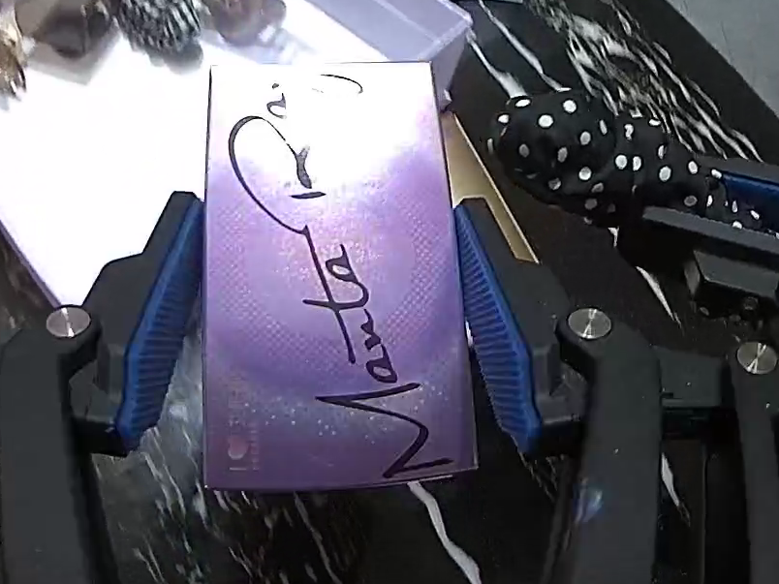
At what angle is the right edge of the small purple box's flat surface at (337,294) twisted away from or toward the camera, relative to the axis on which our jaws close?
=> 2 deg away from the camera
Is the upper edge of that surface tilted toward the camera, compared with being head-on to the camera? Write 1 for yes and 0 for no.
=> 0
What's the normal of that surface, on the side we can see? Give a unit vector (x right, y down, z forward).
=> (0.16, -0.15, -0.98)
